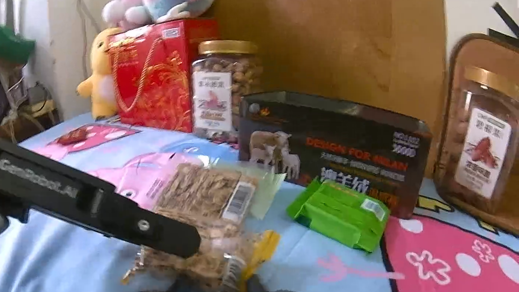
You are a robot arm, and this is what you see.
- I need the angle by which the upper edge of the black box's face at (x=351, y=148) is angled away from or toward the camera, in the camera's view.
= 12 degrees toward
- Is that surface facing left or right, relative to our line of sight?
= Left
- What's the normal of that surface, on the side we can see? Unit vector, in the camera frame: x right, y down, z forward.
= (-0.48, 0.22, -0.85)
